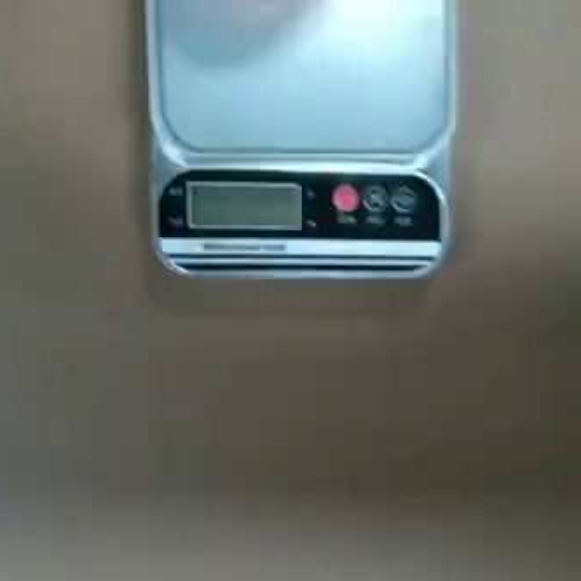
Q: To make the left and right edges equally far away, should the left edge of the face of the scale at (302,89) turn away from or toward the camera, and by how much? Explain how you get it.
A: Normal (right, down, forward): (0.10, -0.10, -0.99)
Result: Turn it 7° away from the camera.
